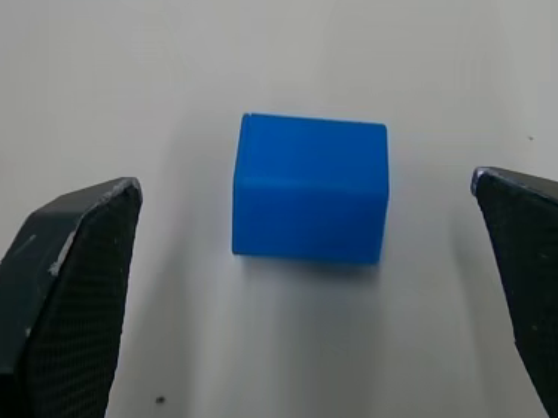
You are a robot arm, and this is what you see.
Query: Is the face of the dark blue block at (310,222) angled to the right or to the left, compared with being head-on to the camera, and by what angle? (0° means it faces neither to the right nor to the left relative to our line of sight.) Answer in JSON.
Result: {"direction": "left", "degrees": 1}
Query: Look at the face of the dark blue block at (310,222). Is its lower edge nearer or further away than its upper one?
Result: Further away.
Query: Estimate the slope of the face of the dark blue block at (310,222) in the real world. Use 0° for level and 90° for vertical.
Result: 65°.
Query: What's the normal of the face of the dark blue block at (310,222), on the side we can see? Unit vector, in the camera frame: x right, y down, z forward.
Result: [-0.06, 0.55, -0.83]
